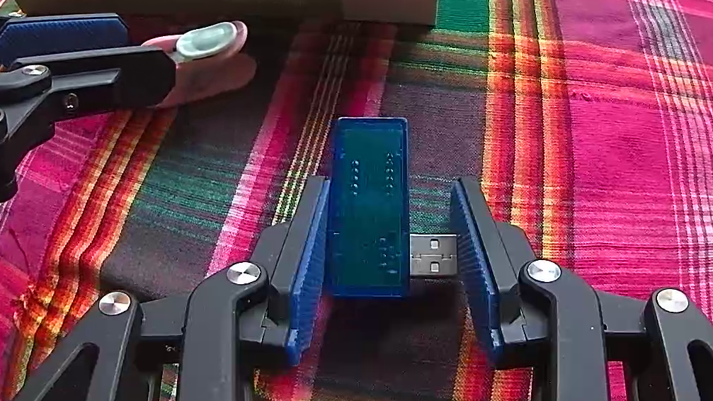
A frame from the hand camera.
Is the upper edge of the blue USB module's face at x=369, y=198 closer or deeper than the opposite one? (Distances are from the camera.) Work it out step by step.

Normal (right, down, forward): [-0.18, -0.34, -0.92]
Result: deeper

